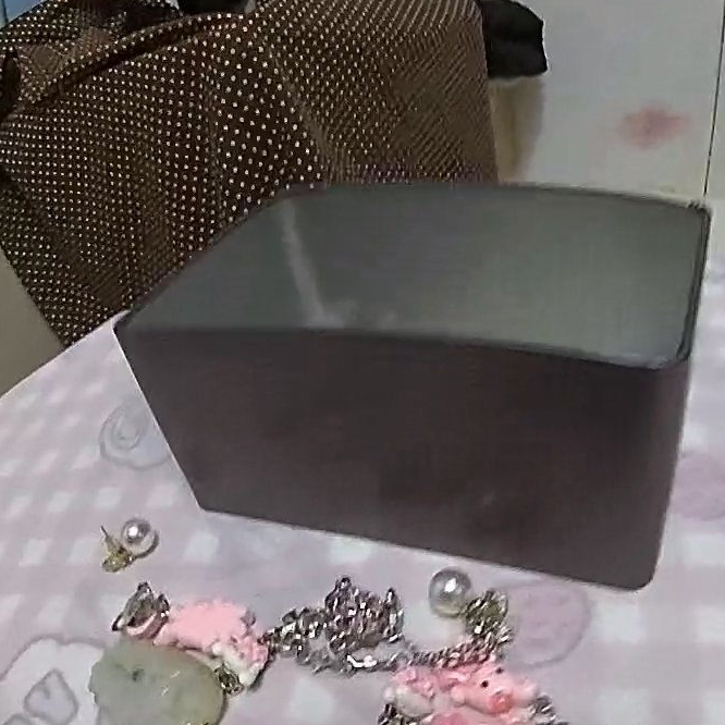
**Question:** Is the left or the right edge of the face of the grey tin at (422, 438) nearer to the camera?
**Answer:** Right

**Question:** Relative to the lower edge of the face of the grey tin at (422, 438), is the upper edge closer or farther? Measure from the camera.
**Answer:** Closer

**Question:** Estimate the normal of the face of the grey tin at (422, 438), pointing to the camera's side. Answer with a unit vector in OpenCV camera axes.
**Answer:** x=-0.42, y=0.56, z=-0.72

